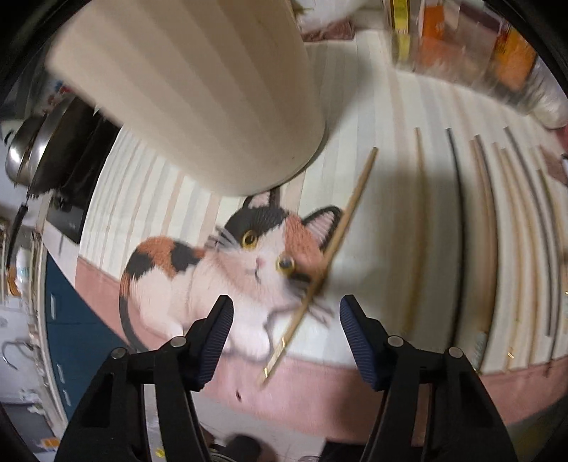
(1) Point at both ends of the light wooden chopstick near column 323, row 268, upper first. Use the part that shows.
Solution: column 375, row 147 and column 260, row 384
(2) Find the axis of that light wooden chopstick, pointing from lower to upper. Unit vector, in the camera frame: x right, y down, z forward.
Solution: x=0.44, y=-0.89, z=0.10
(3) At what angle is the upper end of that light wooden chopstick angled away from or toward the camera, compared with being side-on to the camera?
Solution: away by 2°
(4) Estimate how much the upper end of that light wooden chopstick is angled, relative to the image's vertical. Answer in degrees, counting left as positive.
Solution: -26
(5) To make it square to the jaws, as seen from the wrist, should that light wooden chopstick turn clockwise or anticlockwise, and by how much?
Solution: turn it anticlockwise by 27°
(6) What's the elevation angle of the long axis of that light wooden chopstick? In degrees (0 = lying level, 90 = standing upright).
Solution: 0°
